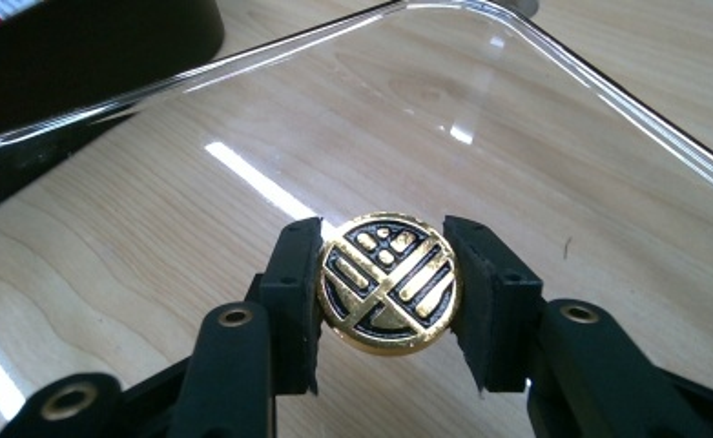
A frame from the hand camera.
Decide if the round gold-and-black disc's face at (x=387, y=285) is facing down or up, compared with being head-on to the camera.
Up

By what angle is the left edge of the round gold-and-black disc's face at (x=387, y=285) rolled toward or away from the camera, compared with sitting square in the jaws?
Away from the camera by 5°

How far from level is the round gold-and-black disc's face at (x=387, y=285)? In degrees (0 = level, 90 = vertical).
3°

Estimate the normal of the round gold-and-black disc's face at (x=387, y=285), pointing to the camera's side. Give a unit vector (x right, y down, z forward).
(-0.07, -0.48, -0.87)

